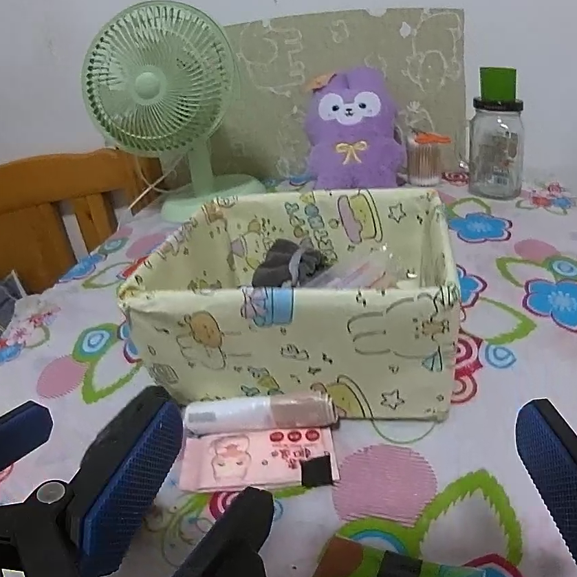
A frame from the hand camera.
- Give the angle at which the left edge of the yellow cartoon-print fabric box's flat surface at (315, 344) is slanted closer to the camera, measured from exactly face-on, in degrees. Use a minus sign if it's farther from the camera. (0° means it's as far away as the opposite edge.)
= -11
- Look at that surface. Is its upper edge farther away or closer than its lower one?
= Closer
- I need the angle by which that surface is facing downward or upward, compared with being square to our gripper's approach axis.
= Downward by 18°
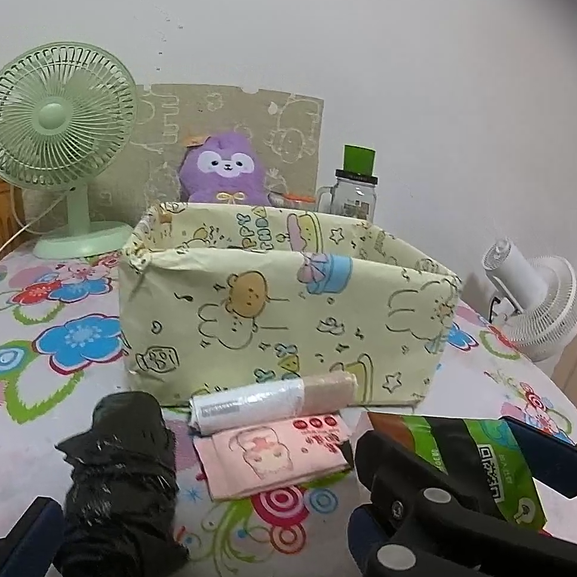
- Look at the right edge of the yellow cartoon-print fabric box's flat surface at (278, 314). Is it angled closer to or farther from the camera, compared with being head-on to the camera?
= Farther from the camera
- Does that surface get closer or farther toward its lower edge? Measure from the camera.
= Farther
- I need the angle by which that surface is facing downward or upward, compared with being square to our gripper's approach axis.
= Downward by 26°
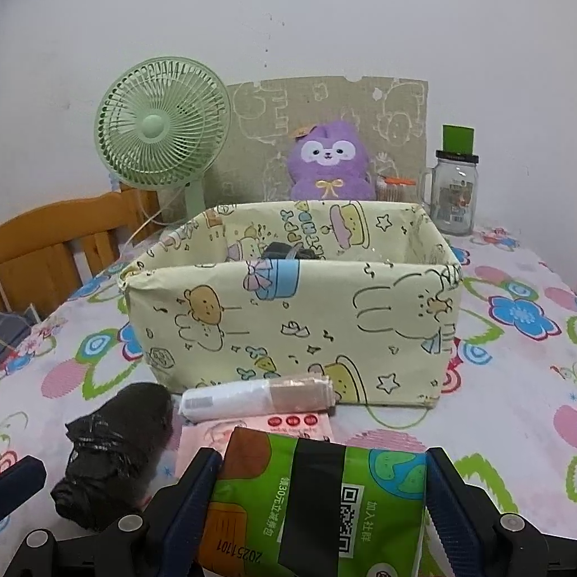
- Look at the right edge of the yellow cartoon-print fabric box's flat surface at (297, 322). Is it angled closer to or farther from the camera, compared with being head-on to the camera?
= Closer to the camera
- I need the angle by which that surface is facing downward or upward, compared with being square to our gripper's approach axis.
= Downward by 25°
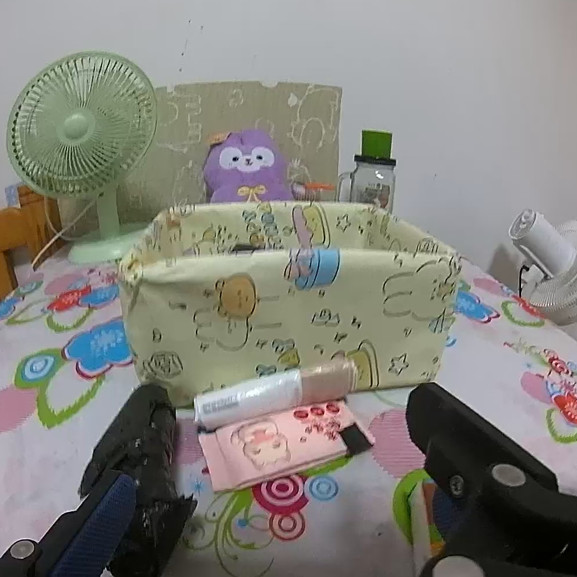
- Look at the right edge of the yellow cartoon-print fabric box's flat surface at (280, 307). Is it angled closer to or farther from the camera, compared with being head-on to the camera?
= Farther from the camera
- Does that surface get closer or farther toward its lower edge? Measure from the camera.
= Farther
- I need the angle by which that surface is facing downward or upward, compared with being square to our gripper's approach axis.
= Downward by 23°
